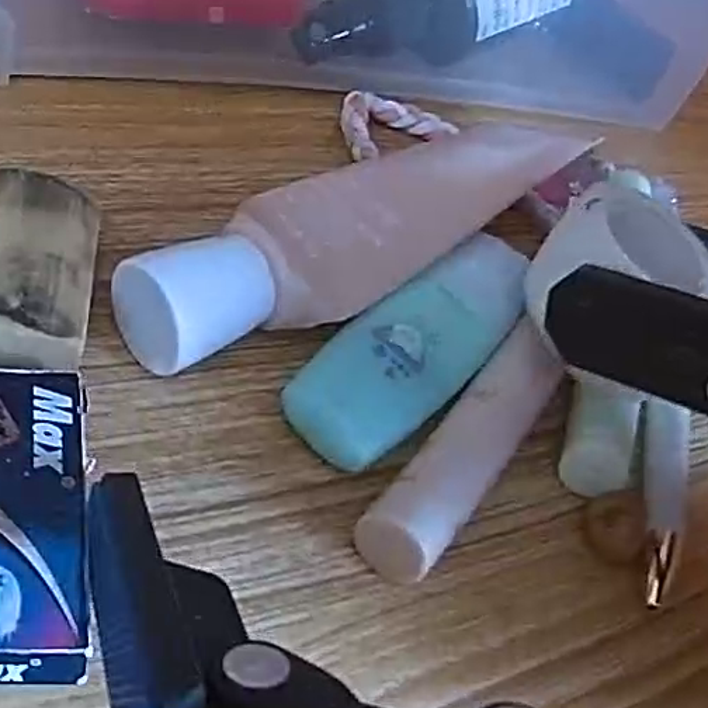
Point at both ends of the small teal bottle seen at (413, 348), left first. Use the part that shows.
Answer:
(305, 444) and (516, 248)
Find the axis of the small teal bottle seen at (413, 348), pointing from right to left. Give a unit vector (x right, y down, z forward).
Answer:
x=-0.59, y=0.48, z=-0.64
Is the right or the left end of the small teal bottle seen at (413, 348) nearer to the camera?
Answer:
left
